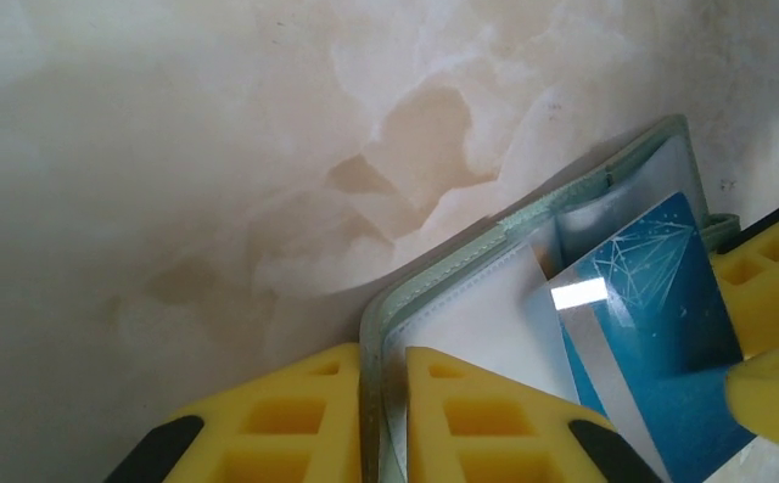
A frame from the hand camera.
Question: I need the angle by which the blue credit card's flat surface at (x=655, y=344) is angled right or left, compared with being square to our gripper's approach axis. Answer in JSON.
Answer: {"direction": "right", "degrees": 19}

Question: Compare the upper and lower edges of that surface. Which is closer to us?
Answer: Upper.

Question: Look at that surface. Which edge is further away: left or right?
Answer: Right.

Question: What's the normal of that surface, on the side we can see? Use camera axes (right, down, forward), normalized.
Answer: x=0.32, y=0.15, z=-0.94

